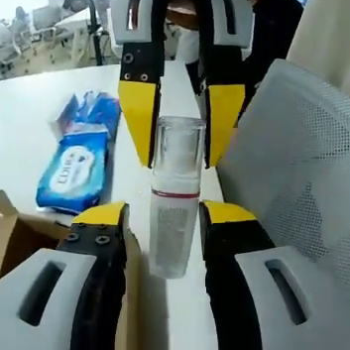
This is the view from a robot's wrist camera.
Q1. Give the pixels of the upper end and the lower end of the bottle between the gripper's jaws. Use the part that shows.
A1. (182, 117) and (167, 277)

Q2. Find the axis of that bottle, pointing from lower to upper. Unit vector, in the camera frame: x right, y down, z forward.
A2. (0.07, -0.93, -0.36)

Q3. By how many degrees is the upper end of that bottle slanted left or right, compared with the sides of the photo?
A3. right by 5 degrees

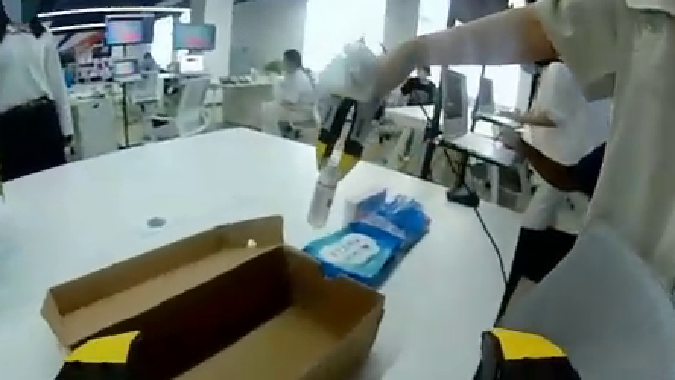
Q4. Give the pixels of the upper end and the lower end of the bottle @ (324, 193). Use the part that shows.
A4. (333, 159) and (314, 227)

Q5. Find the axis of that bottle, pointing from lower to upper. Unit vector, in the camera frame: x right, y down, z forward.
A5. (0.26, -0.87, -0.43)

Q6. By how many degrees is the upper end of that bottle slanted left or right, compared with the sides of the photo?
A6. right by 16 degrees

